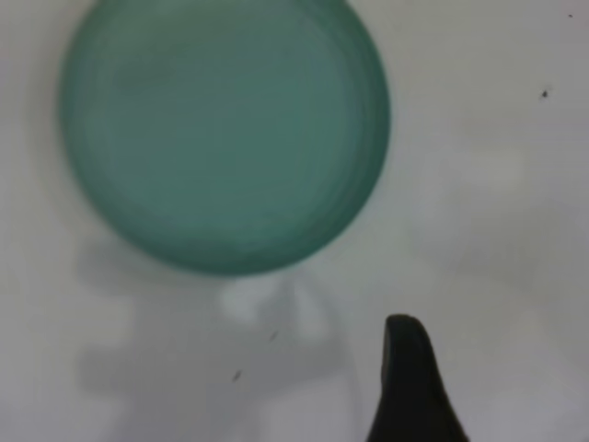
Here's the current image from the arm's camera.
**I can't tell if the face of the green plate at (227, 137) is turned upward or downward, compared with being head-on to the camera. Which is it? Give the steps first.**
Normal (right, down, forward): x=0.18, y=-0.09, z=-0.98
Result: upward

